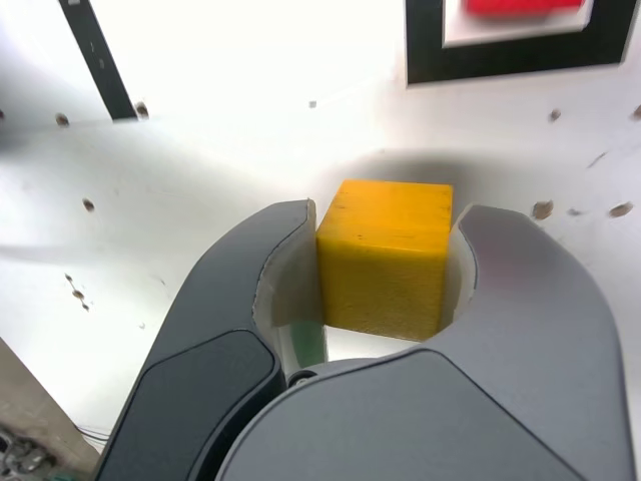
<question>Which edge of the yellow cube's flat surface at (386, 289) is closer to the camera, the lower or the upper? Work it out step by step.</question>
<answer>Normal (right, down, forward): [-0.31, 0.46, -0.83]
Result: upper</answer>
